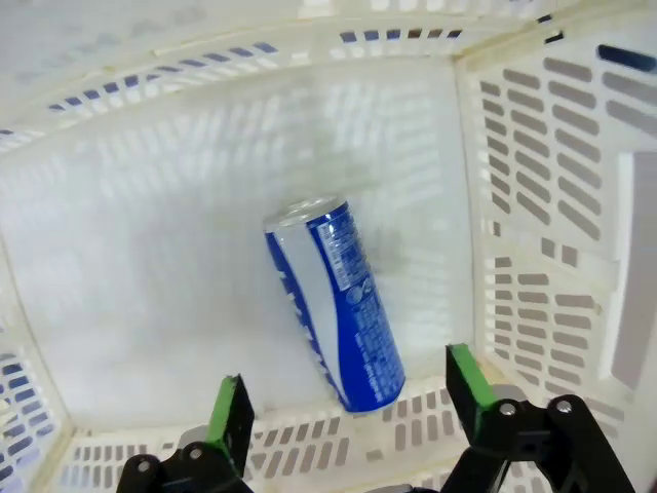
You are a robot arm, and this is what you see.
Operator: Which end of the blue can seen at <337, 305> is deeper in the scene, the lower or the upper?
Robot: lower
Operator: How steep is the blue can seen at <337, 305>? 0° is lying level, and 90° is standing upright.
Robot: 0 degrees
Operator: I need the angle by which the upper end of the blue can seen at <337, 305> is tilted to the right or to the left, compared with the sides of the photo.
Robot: left by 21 degrees
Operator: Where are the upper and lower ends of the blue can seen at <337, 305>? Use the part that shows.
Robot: <297, 202> and <377, 409>
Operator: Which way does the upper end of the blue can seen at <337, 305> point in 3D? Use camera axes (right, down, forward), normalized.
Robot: x=-0.34, y=-0.90, z=-0.26
